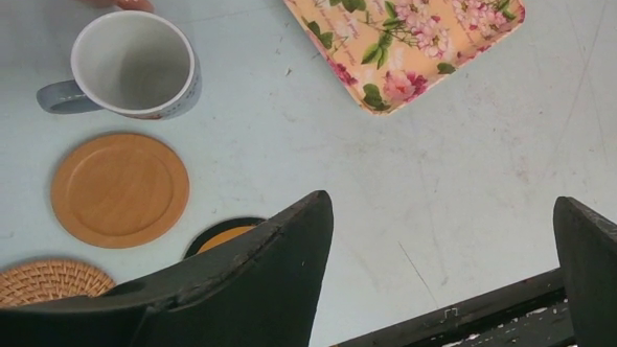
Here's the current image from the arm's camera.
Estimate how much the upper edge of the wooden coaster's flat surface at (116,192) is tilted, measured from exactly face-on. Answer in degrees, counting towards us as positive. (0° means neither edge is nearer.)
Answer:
-1
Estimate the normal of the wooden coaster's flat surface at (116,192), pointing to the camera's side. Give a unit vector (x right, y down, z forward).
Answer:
x=0.08, y=-0.04, z=-1.00
